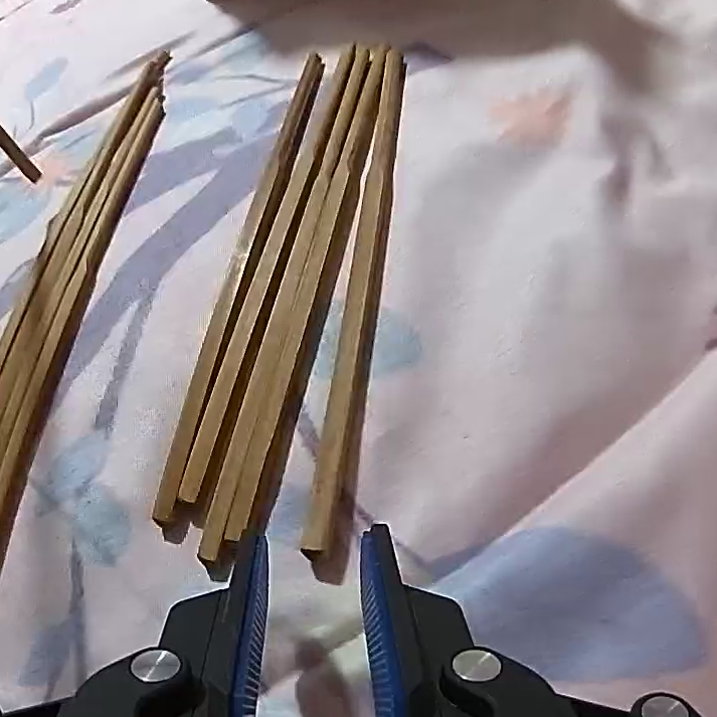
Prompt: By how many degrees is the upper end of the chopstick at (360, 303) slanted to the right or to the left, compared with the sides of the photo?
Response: right by 9°

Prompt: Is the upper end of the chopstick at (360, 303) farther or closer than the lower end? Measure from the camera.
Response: farther

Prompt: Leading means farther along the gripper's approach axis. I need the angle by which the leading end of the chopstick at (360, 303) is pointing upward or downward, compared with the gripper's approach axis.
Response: up by 49°

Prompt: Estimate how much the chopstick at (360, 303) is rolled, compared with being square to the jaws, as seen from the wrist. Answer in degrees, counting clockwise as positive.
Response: 13

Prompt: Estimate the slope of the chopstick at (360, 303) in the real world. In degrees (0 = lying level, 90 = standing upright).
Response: 1°

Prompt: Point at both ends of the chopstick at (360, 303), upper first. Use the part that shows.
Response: (400, 51) and (317, 556)

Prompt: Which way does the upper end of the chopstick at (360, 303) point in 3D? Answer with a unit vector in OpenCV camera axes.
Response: (0.14, -0.86, 0.50)

